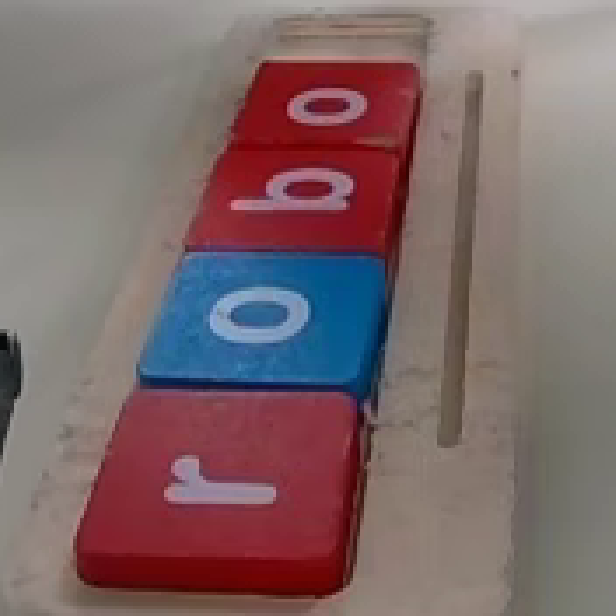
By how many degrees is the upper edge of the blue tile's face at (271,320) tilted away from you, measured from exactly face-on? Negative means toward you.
55
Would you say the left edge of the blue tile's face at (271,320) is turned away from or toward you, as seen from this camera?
away from me
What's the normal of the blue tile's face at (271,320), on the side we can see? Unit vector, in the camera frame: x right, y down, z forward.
(-0.09, -0.82, -0.56)
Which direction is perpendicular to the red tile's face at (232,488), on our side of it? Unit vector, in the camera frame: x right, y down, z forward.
(-0.09, -0.80, -0.60)
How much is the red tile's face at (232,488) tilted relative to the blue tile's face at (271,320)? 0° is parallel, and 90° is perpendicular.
3°
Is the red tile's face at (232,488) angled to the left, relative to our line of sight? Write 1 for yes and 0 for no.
1
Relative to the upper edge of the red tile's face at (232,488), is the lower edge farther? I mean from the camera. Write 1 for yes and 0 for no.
0
